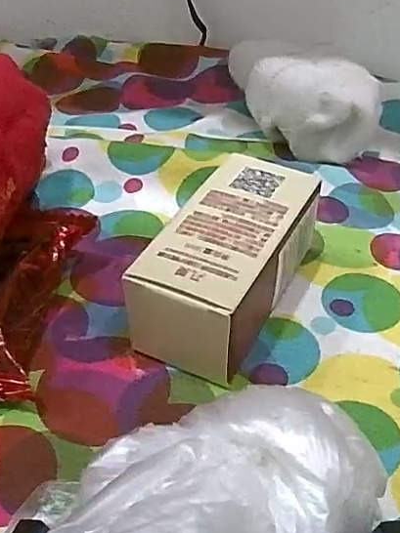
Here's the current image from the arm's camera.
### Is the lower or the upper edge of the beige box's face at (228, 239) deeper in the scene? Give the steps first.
Normal (right, down, forward): x=0.00, y=-0.73, z=-0.69
Result: upper

